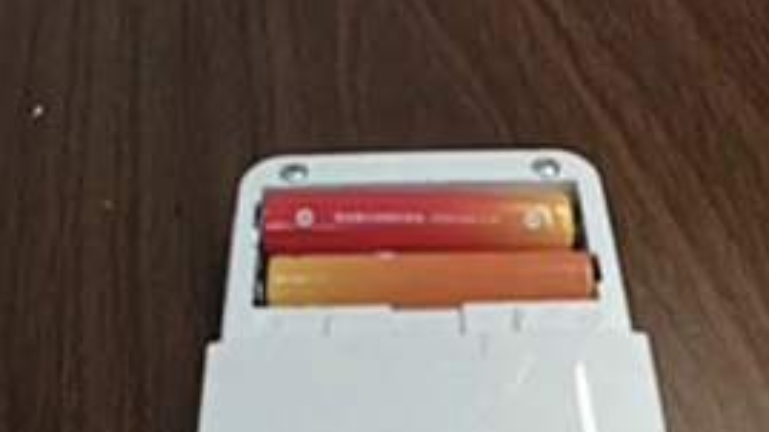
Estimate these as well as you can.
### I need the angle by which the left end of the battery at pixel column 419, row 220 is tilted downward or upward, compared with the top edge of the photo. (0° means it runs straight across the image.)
0 degrees

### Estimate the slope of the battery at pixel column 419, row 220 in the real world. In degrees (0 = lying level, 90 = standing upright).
1 degree

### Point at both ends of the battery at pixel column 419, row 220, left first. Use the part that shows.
column 263, row 222 and column 576, row 221

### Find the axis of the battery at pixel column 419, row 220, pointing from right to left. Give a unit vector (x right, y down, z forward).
[-1.00, 0.01, 0.02]

